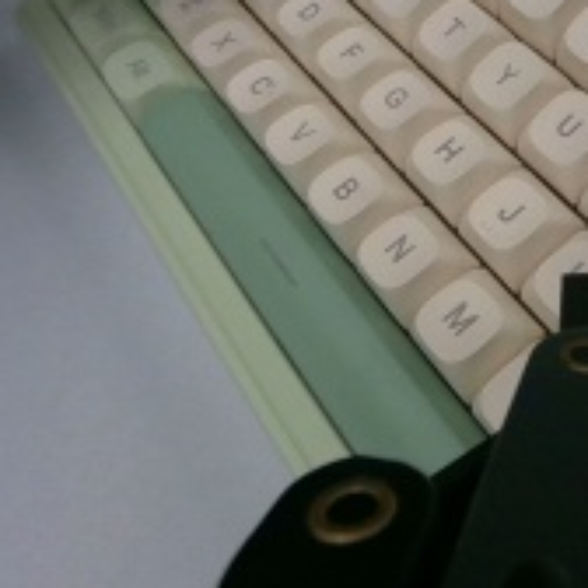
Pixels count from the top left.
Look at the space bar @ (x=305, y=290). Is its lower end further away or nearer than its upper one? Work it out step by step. Ends: lower (x=440, y=472); upper (x=164, y=96)
Axis, upper to lower (right, down, forward): [0.45, 0.66, -0.61]
Result: nearer
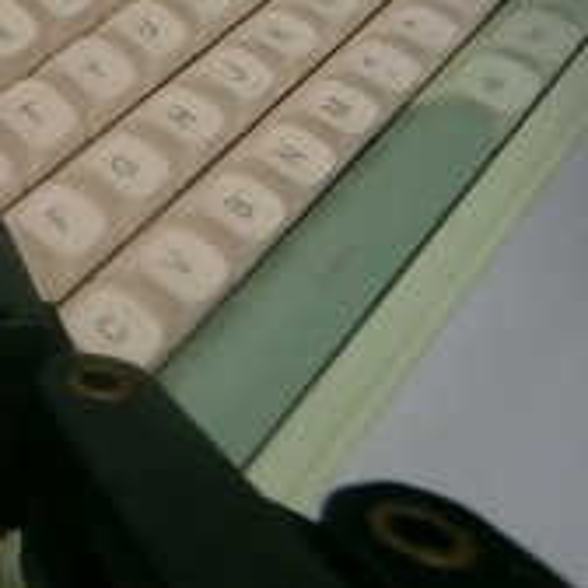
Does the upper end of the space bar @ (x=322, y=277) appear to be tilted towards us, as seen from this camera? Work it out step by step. Ends: upper (x=472, y=105); lower (x=191, y=426)
Axis, lower to upper (right, down, forward): [0.45, -0.58, 0.67]
Result: no
